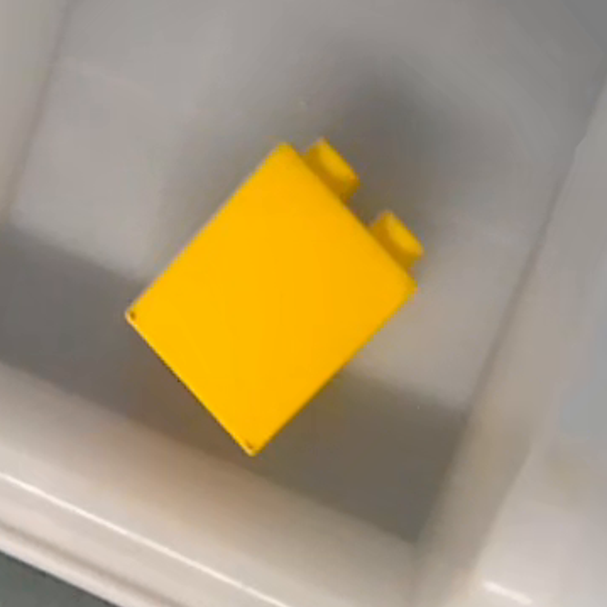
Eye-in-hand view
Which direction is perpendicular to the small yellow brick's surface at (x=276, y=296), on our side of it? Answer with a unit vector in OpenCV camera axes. [-0.08, 0.03, -1.00]
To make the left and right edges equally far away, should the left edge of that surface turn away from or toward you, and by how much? Turn it toward me by 6°
